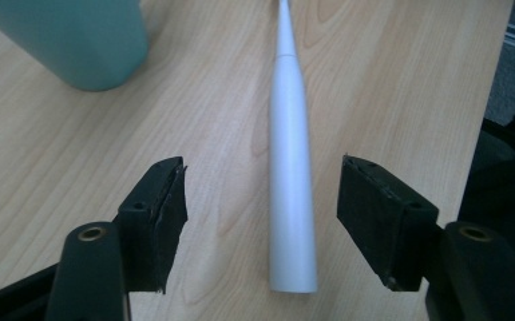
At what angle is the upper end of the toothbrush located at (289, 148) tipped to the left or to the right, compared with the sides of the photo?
1° to the left.
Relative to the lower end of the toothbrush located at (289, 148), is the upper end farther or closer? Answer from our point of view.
Farther.
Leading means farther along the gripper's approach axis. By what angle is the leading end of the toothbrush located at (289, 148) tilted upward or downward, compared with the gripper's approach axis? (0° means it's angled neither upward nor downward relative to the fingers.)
51° upward.
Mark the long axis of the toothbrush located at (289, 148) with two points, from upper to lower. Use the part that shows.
(285, 0) and (292, 292)
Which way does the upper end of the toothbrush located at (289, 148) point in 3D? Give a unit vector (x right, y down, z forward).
[0.01, -0.94, 0.34]
